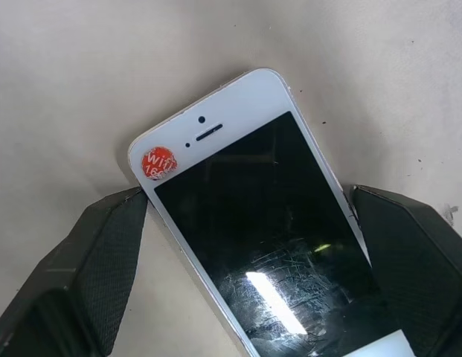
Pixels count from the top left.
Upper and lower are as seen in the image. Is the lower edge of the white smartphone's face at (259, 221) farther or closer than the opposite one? farther
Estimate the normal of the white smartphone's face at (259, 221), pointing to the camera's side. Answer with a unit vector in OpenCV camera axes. [0.01, 0.13, -0.99]
